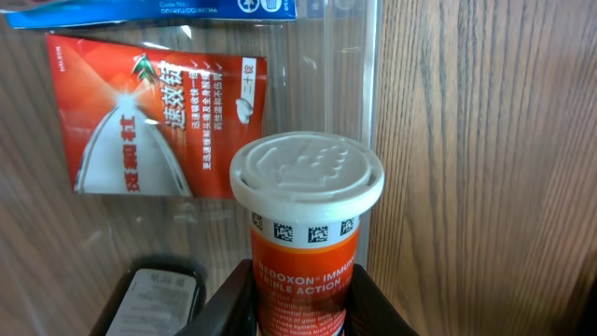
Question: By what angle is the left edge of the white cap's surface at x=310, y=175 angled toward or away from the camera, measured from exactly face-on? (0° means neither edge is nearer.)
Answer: Toward by 3°

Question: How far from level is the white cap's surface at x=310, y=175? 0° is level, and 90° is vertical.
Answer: 79°

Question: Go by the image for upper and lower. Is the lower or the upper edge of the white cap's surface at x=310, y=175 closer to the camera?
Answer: Lower

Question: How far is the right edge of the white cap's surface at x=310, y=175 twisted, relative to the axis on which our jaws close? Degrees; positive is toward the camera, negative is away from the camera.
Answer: 0

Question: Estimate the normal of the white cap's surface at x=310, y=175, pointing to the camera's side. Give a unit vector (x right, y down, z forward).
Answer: (0.01, -0.83, -0.56)

